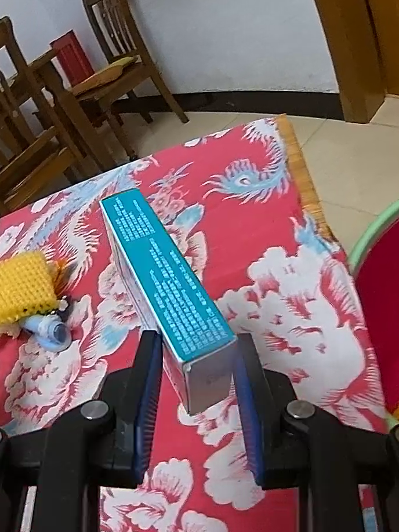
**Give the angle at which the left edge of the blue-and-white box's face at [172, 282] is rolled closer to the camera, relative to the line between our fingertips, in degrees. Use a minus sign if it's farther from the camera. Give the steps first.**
Normal (right, down, forward): x=-0.03, y=-0.63, z=-0.78
Line between the fingertips: x=1.00, y=0.00, z=0.01
Result: -2

